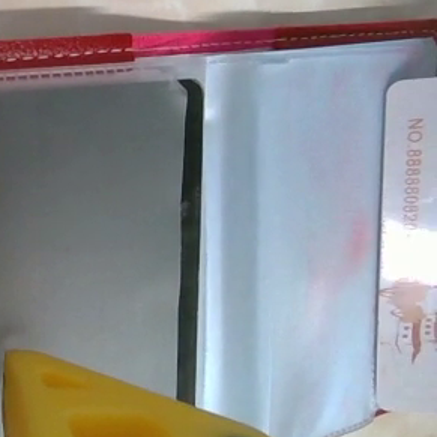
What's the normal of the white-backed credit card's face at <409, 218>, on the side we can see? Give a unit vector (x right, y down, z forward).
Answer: x=-0.20, y=0.32, z=-0.92
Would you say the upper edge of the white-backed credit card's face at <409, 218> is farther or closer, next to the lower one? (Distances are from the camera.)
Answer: Closer
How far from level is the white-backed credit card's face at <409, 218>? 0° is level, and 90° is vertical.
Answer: 59°
